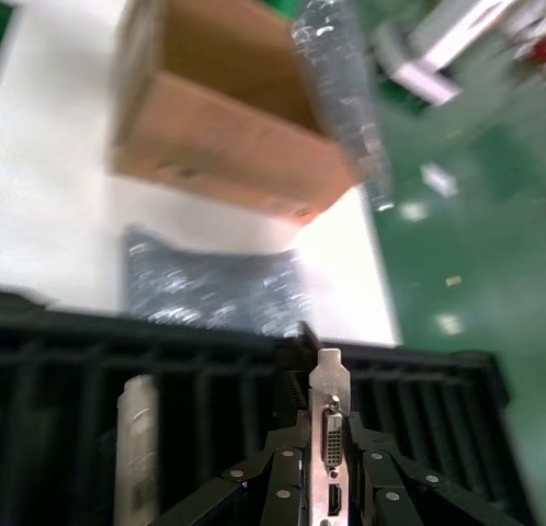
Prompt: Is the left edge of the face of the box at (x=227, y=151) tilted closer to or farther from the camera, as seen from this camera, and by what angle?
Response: Closer by 4°

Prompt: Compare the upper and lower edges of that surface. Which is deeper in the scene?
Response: Lower

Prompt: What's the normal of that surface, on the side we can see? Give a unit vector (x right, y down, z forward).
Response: x=0.11, y=0.88, z=-0.46

